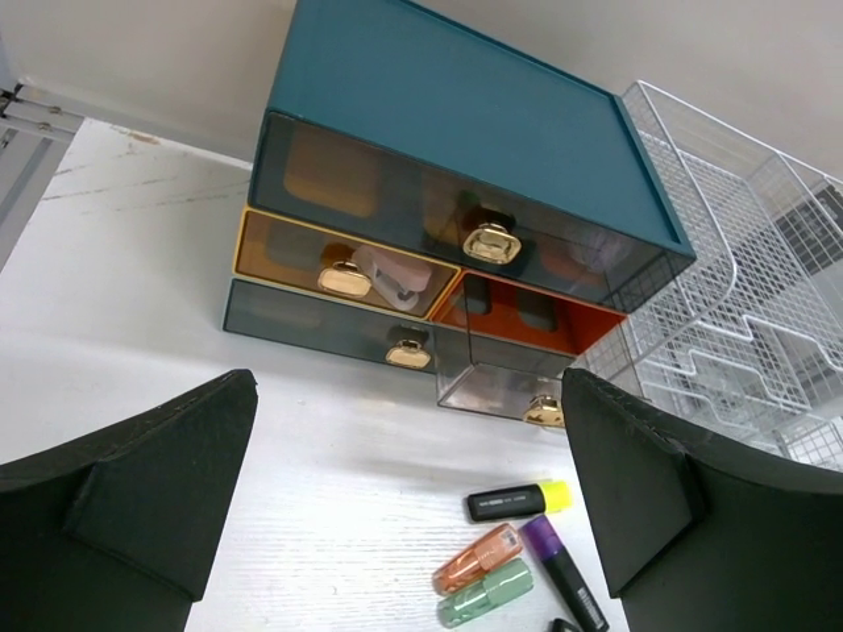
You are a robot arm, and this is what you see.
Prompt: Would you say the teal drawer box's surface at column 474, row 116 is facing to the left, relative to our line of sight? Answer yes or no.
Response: No.

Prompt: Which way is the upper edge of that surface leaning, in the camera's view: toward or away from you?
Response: Away.

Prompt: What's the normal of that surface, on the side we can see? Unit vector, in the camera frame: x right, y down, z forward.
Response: (0.40, -0.57, -0.72)

